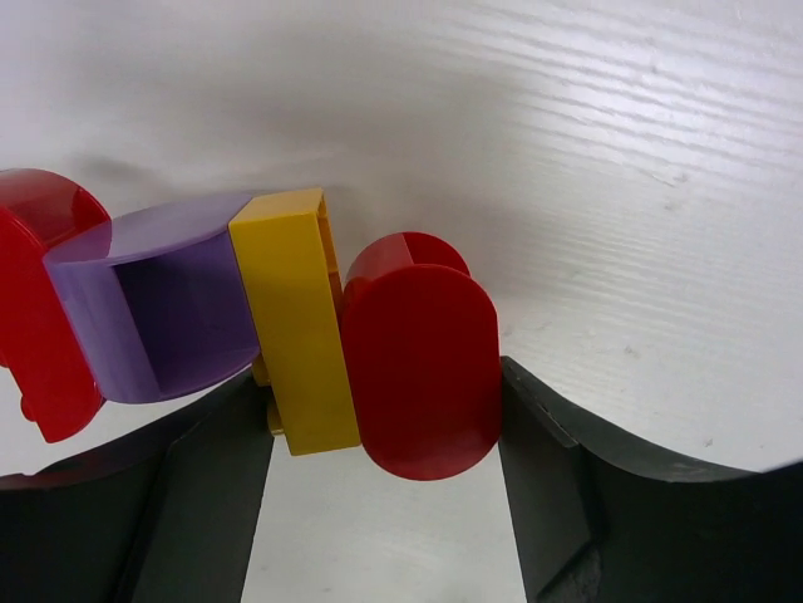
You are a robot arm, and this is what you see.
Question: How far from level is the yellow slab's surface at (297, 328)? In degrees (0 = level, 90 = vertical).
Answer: 15 deg

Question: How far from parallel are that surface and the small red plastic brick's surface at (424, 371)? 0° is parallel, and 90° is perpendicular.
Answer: 3 deg

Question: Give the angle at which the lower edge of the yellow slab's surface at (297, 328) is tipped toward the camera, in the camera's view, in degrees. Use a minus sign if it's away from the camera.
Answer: -24

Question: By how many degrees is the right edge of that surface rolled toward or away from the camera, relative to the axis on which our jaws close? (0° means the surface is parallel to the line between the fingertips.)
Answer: away by 6 deg

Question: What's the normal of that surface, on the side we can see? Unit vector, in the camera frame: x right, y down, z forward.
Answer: x=0.11, y=0.36, z=-0.93

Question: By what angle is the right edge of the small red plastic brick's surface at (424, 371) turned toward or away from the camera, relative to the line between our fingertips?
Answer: away by 4 deg

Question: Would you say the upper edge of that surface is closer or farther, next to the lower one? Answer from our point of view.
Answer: closer

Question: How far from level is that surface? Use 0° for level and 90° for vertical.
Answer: 13 deg

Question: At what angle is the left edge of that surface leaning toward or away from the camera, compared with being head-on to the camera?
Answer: toward by 7 deg

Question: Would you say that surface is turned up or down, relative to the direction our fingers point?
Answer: up

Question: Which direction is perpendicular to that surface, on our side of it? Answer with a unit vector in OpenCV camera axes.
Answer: x=0.06, y=0.33, z=-0.94

